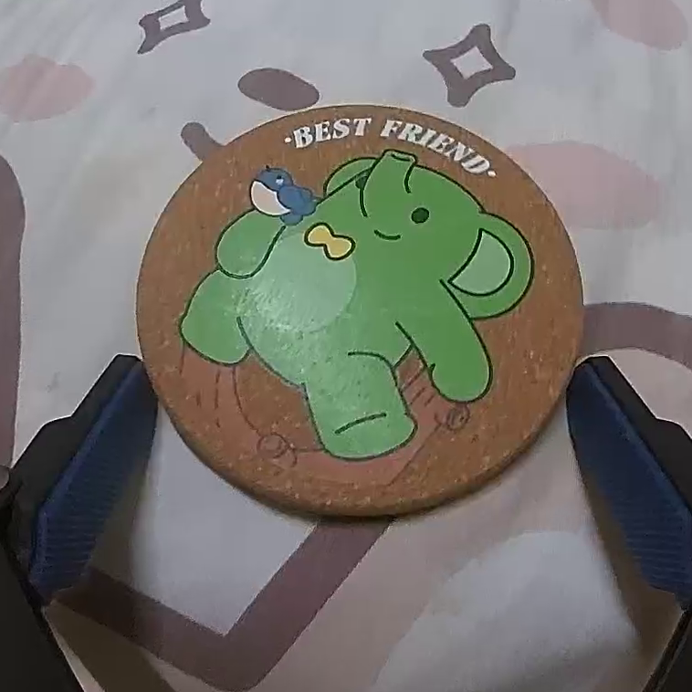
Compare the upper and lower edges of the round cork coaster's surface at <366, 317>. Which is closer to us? Lower
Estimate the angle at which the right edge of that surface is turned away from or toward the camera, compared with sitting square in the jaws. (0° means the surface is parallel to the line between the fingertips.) Away by 1 degree
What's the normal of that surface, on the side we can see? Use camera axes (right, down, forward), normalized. (-0.01, -0.33, -0.94)
